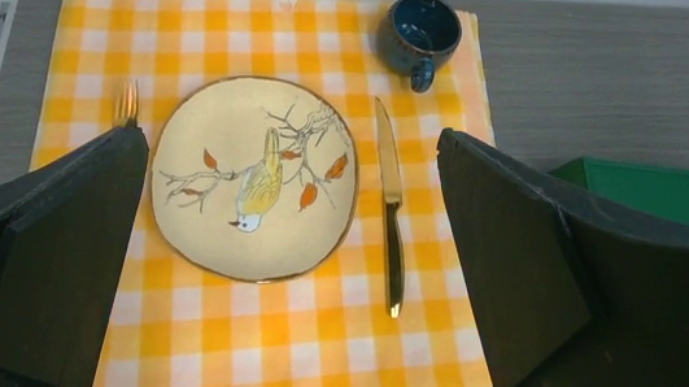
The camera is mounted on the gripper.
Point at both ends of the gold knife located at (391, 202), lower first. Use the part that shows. (398, 317) and (384, 97)
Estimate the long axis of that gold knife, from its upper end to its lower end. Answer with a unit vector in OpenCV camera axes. x=0.02, y=0.97, z=-0.24
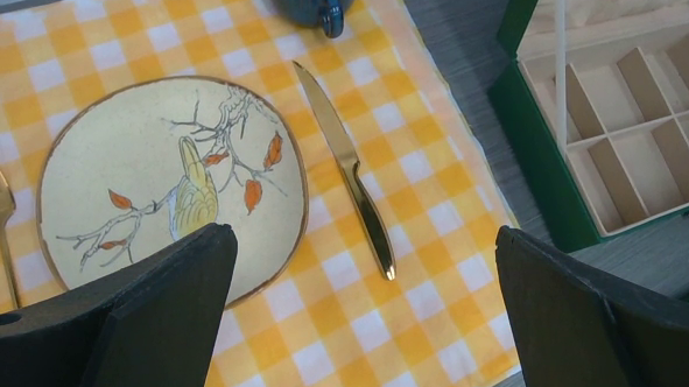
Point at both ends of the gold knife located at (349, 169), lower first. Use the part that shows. (396, 278) and (301, 58)
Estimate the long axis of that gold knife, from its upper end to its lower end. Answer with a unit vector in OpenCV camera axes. x=0.38, y=0.89, z=-0.25
